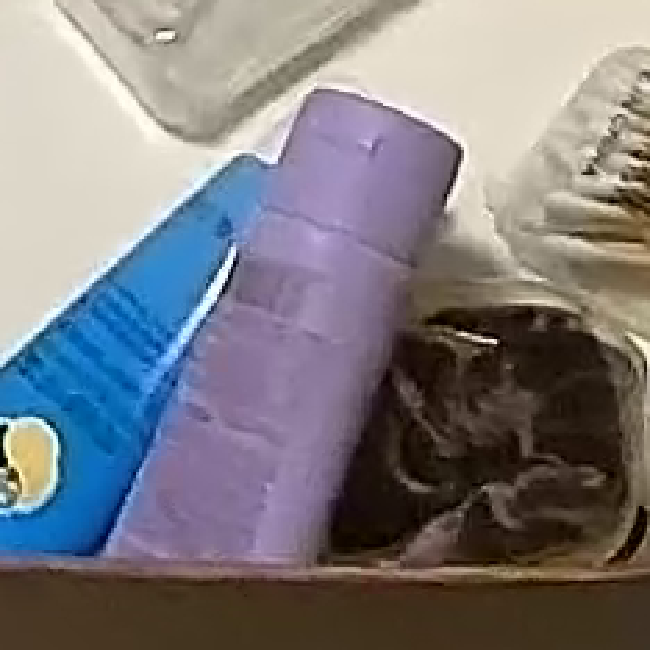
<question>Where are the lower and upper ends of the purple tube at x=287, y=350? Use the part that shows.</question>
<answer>x=187, y=593 and x=387, y=106</answer>
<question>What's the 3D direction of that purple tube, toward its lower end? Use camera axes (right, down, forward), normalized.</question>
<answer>(-0.38, 0.93, -0.05)</answer>
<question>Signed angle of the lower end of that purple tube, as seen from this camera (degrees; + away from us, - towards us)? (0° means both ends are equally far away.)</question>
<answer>-2</answer>
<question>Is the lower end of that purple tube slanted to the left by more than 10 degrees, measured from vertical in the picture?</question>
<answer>Yep.</answer>
